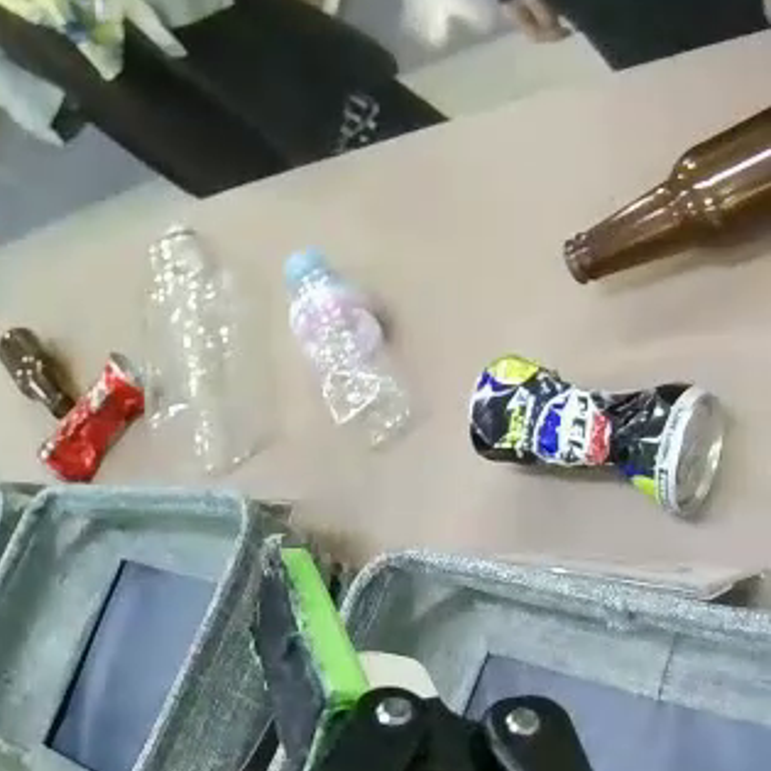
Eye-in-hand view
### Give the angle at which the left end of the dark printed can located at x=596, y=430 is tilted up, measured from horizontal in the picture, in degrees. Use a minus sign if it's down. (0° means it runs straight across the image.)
13

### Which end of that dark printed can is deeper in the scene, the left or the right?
The left end

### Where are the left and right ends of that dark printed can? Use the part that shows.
x=470, y=403 and x=719, y=458

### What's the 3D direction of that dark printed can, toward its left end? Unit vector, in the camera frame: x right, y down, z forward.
(-0.68, -0.14, 0.72)

